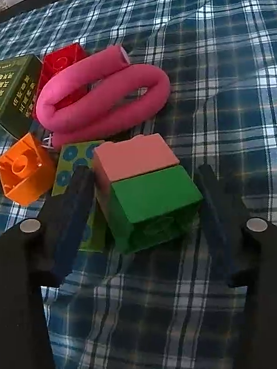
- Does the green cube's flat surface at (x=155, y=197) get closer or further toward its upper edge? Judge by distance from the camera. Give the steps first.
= Normal (right, down, forward): [0.06, -0.55, -0.84]
Result: further
